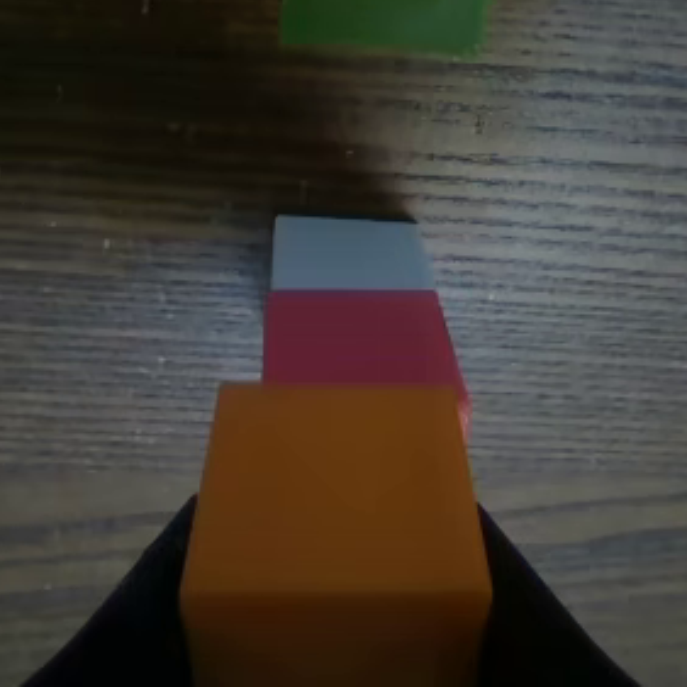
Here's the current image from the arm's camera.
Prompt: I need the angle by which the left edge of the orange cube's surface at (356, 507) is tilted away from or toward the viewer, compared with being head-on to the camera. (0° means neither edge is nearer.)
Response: 3° toward.

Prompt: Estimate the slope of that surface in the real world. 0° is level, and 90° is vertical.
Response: 75°.

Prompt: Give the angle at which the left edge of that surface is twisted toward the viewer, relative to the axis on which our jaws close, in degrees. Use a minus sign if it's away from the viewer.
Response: 3

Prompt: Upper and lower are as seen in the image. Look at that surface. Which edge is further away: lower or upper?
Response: Upper.

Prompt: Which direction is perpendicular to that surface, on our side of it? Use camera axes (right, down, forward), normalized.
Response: [0.03, -0.65, -0.76]

